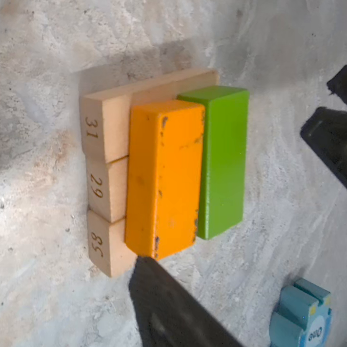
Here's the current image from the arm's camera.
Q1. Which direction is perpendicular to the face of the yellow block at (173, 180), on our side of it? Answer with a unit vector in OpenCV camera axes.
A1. (0.77, 0.28, -0.57)

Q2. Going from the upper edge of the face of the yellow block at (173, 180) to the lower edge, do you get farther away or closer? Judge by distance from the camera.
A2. Farther away

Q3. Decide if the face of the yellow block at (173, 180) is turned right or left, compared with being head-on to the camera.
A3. Right

